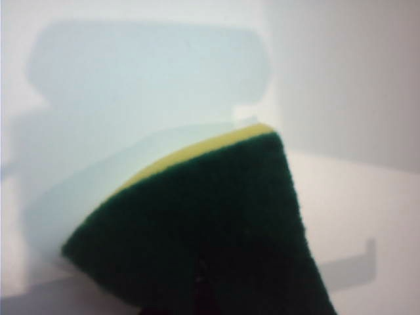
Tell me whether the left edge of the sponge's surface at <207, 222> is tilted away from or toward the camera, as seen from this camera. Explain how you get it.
Normal (right, down, forward): [0.20, 0.13, -0.97]
Result: Toward the camera
